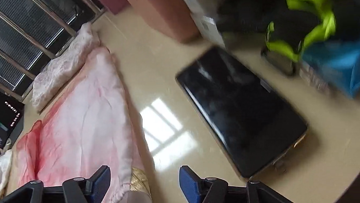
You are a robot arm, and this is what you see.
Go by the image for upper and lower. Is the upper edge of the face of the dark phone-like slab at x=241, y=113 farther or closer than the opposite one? farther
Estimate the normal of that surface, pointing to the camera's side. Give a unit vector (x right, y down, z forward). x=-0.48, y=-0.53, z=-0.70
